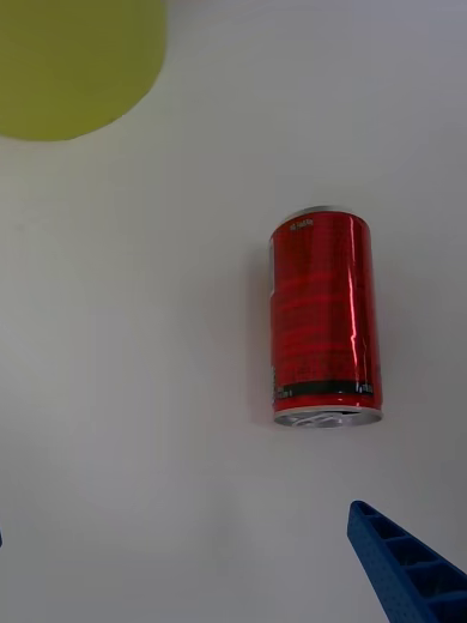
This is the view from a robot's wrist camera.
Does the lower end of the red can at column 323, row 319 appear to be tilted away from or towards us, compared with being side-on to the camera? Towards
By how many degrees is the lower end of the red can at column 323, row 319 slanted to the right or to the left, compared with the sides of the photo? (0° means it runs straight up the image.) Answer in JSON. {"direction": "right", "degrees": 1}
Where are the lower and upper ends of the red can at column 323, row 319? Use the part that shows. column 324, row 425 and column 321, row 206
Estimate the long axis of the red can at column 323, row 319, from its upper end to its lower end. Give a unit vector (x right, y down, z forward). (-0.02, 0.92, -0.39)
